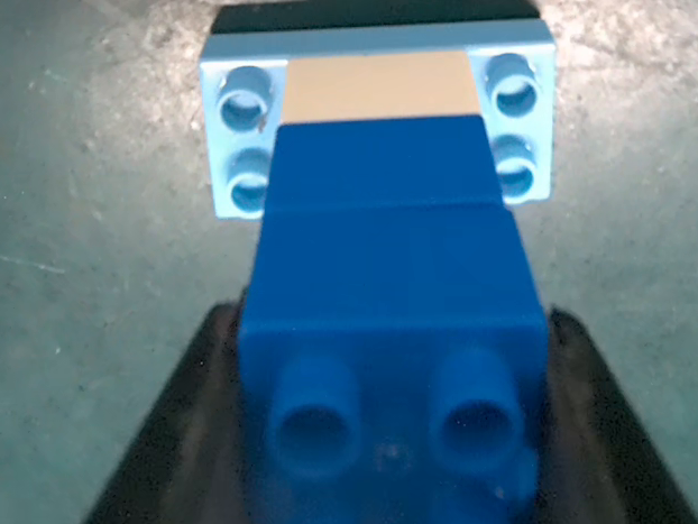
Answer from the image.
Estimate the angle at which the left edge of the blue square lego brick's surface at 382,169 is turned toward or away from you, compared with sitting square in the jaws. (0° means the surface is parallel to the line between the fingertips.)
0°
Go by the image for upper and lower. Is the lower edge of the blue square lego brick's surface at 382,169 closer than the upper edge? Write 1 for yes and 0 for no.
1
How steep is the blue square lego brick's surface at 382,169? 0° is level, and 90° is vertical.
89°
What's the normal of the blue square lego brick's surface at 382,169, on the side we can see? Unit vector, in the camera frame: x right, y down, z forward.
[-0.03, -0.76, -0.65]
